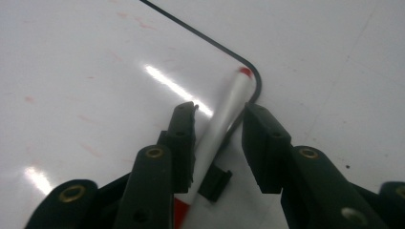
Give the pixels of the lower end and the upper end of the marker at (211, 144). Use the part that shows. (172, 227) and (247, 68)
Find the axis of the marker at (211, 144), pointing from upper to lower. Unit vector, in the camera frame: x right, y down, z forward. [-0.43, 0.82, -0.38]
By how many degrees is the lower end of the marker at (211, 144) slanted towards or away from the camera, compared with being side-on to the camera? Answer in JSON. {"direction": "towards", "degrees": 19}
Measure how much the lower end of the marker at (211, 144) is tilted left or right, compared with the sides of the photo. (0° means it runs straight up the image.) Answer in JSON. {"direction": "left", "degrees": 25}
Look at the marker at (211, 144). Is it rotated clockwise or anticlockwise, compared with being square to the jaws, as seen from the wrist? clockwise
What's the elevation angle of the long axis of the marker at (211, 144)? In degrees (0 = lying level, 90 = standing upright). 1°
